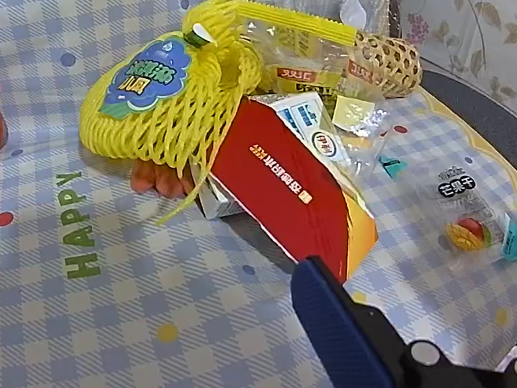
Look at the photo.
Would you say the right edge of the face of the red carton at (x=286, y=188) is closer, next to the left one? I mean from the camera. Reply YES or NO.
NO

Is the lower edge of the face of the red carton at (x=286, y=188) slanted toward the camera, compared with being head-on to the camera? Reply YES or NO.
YES

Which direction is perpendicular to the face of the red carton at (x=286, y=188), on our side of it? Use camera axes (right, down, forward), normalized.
[0.35, -0.49, -0.80]

